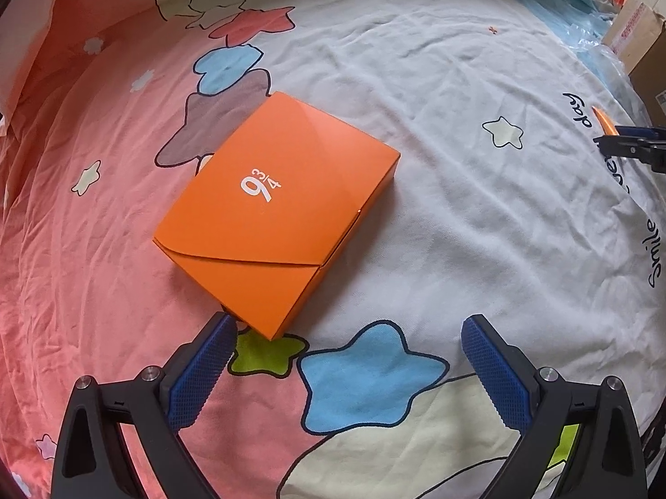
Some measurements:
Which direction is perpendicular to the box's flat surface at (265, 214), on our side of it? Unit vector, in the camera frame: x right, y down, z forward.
(-0.01, -0.23, -0.97)
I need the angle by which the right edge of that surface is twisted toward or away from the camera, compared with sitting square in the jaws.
2 degrees away.
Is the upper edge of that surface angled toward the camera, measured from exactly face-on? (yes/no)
No.
